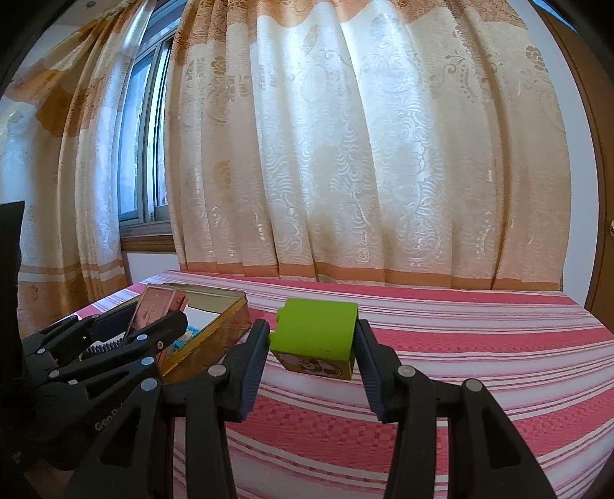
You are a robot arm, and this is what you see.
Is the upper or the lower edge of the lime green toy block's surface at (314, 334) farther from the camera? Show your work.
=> Normal (right, down, forward): (-0.13, -0.72, -0.68)
Result: upper
